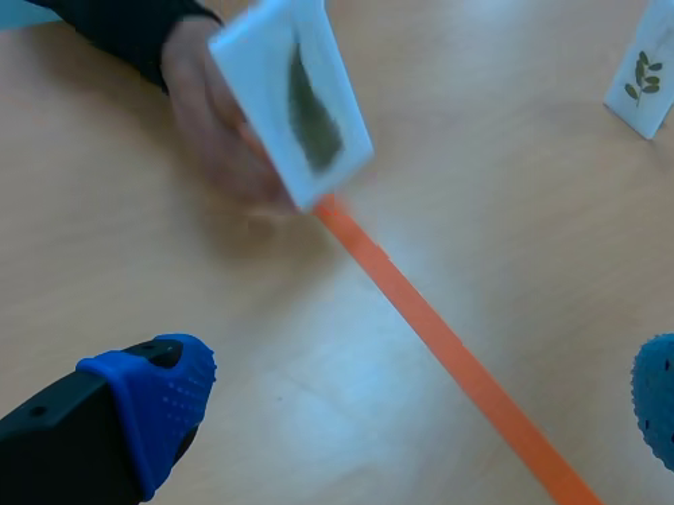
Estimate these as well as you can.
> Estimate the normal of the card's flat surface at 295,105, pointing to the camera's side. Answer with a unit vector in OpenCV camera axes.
[0.48, 0.46, -0.74]
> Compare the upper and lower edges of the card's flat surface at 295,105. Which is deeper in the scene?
lower
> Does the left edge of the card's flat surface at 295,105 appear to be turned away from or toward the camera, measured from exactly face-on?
toward
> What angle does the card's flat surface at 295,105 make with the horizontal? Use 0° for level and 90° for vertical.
74°
